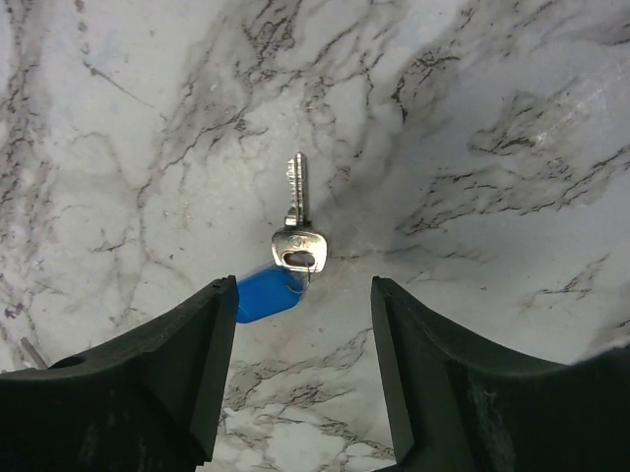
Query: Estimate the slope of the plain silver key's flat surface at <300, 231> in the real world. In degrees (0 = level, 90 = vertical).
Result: 2°.
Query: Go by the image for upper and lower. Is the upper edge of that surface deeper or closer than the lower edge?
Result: Closer.
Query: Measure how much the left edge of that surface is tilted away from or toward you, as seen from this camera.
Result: 22° away.
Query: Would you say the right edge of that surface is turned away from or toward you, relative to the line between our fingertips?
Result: Toward.
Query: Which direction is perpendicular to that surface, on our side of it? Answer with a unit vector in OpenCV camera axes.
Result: x=-0.31, y=0.38, z=-0.87
